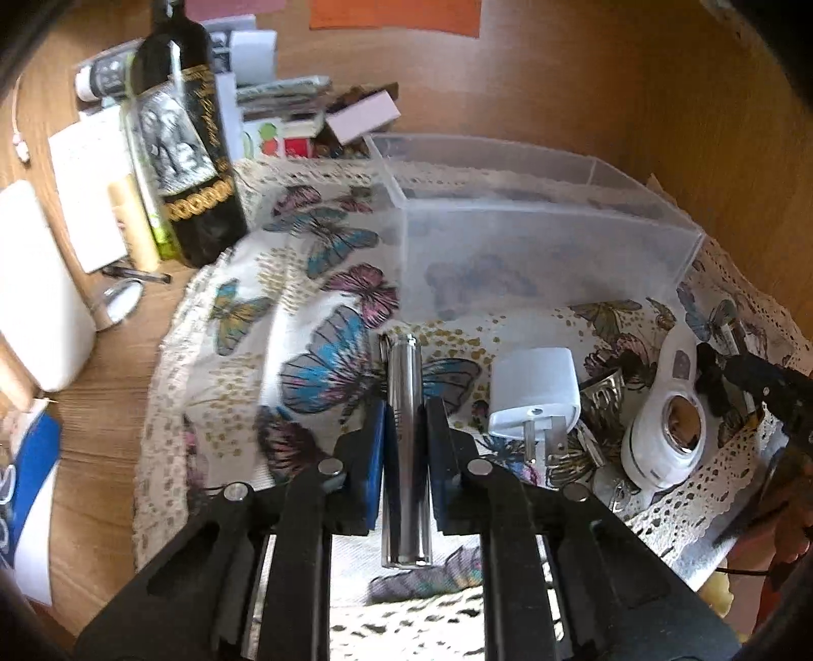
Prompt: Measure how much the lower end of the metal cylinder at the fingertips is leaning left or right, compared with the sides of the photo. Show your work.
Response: Ends: lower x=407, y=567; upper x=407, y=334
Result: 0°.

